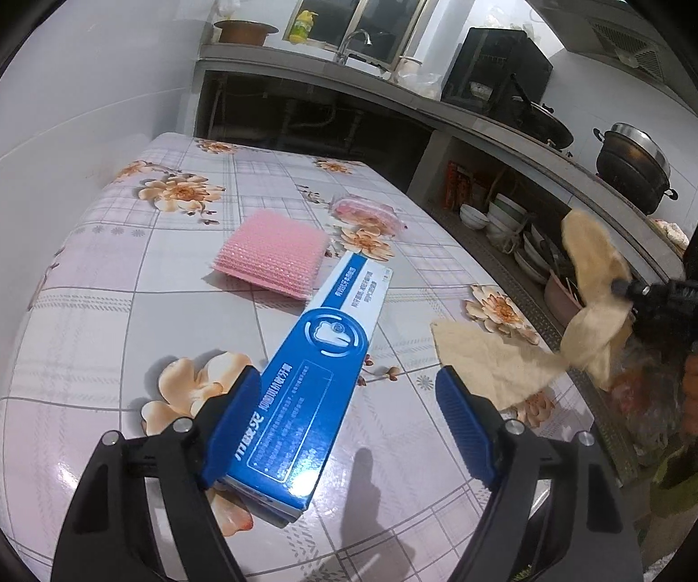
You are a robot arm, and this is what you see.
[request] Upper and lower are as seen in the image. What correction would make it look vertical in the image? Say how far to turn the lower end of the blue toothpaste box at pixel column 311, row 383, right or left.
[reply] turn it right by 23 degrees
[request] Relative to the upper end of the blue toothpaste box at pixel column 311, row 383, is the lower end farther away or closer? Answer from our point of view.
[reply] closer
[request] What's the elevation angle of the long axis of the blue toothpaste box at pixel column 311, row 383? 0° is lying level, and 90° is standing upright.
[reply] 0 degrees
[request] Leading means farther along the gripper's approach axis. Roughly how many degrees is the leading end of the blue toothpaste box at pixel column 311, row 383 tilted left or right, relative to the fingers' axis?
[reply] right by 16 degrees
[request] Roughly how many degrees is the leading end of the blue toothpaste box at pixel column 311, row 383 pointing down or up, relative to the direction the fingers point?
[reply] up by 21 degrees
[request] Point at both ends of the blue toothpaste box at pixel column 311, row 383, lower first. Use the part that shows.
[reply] column 258, row 507 and column 365, row 256
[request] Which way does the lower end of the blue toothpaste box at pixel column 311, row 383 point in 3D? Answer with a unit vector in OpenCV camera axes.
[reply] (-0.24, 0.54, -0.81)
